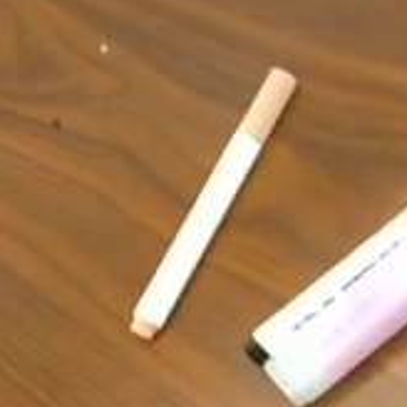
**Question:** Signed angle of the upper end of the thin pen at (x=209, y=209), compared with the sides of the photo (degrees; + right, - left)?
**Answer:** 29

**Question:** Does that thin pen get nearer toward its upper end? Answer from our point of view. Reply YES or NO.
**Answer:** NO

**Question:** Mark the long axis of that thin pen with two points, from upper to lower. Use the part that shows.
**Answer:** (x=287, y=71) and (x=138, y=336)

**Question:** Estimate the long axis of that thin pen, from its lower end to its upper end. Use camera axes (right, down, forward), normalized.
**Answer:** x=0.46, y=-0.86, z=0.22

